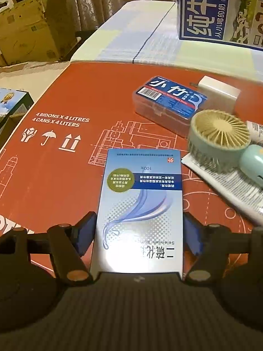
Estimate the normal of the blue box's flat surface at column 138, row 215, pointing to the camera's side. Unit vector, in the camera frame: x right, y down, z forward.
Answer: [-0.11, -0.54, -0.83]
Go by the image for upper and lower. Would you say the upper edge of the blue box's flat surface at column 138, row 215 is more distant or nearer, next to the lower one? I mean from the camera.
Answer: More distant
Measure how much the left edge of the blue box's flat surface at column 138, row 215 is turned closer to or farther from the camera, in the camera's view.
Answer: Farther by 5°
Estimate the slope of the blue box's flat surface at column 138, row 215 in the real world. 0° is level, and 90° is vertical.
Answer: 4°
